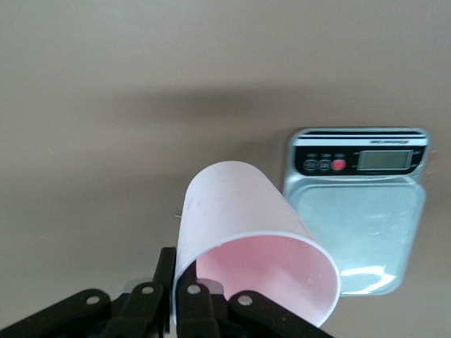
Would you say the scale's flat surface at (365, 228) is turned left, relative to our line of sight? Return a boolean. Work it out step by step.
Normal (right, down, forward): x=0.12, y=0.41, z=-0.91
Result: false
